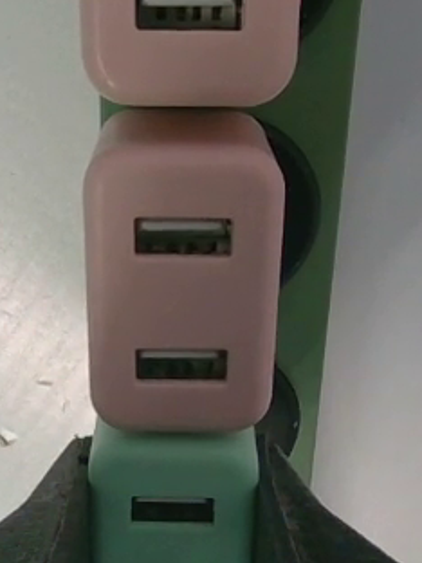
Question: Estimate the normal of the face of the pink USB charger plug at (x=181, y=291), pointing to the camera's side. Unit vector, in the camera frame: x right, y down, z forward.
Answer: [0.07, 0.32, -0.94]

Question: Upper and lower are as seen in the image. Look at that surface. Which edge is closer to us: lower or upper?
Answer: Upper.

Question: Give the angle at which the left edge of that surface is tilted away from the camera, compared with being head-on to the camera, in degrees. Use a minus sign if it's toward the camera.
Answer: -2

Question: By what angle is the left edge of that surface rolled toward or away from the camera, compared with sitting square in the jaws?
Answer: Toward by 2°.

